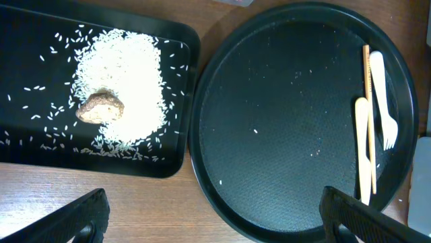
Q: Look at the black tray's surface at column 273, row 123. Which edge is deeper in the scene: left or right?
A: The right edge.
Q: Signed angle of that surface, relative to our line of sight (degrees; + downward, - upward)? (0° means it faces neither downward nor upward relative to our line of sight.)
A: 5
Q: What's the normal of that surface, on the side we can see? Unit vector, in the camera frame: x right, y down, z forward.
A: [0.17, 0.07, -0.98]
